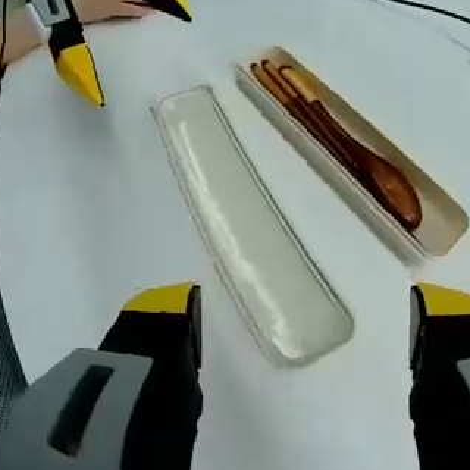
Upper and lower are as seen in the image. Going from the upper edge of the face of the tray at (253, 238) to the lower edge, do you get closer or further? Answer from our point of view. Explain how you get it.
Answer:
Normal (right, down, forward): x=-0.08, y=-0.39, z=-0.92
Result: Closer
